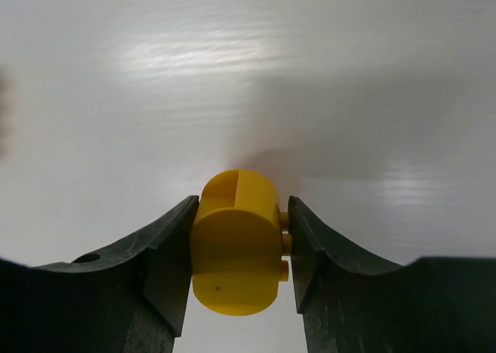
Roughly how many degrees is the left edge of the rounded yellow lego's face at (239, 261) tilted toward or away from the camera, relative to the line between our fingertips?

2 degrees away from the camera

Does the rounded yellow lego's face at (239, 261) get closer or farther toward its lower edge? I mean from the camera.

Farther

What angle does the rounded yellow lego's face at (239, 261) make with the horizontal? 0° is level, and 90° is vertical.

9 degrees

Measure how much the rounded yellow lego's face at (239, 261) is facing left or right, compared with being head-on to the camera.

6 degrees left

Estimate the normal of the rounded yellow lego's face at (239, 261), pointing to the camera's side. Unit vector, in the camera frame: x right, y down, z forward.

x=-0.06, y=0.47, z=-0.88

